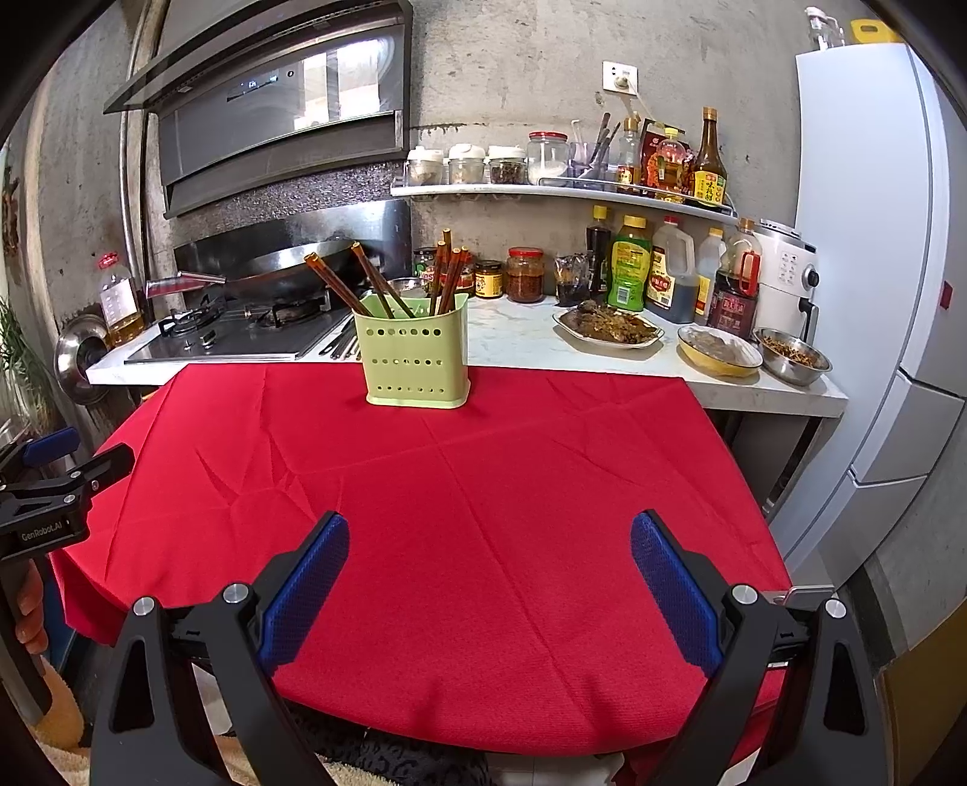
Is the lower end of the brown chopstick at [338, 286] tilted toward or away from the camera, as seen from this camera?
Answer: away
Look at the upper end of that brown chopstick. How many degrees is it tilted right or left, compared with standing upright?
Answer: 31° left
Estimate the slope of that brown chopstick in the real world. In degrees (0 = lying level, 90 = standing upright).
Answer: 53°
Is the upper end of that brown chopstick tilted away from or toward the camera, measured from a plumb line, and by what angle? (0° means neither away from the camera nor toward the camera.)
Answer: 24° toward
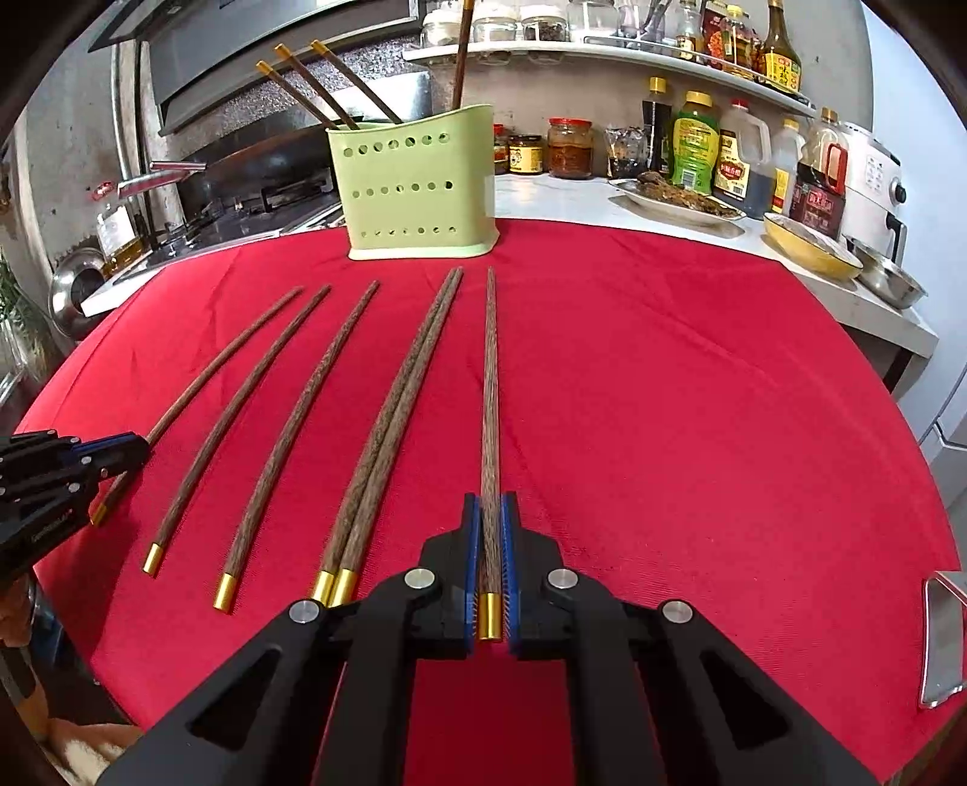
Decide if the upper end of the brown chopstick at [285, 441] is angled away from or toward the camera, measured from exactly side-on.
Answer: away
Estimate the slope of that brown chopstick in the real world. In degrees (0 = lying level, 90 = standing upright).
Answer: 1°
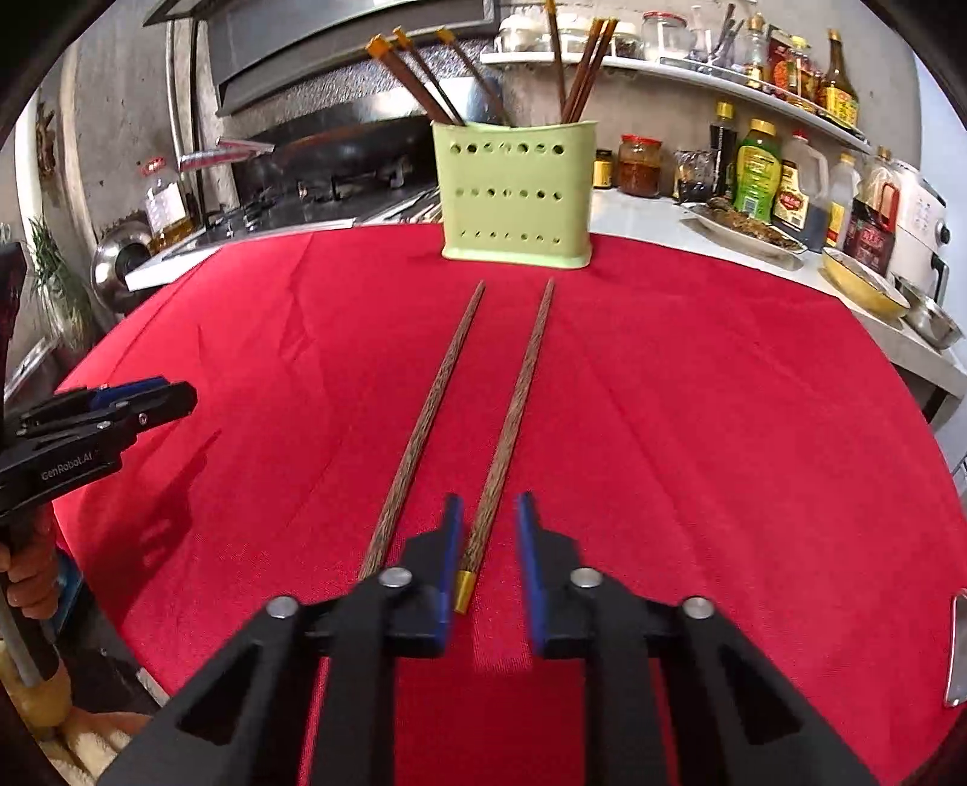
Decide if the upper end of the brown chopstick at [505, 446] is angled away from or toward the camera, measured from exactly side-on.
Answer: away
